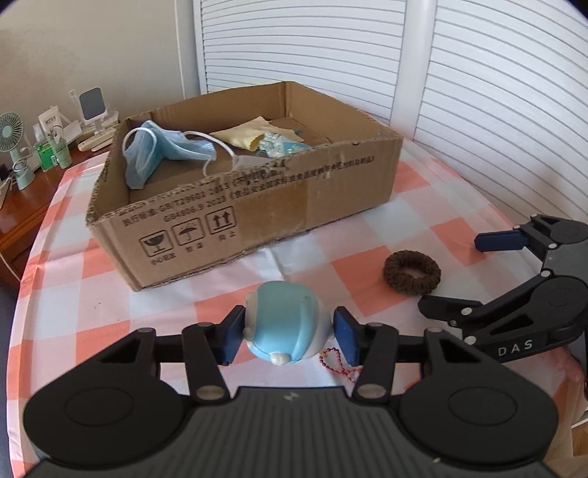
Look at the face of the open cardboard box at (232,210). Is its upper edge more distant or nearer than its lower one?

nearer

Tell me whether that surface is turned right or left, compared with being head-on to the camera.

right

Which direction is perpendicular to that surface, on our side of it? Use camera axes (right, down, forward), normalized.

x=0.44, y=0.64, z=-0.63

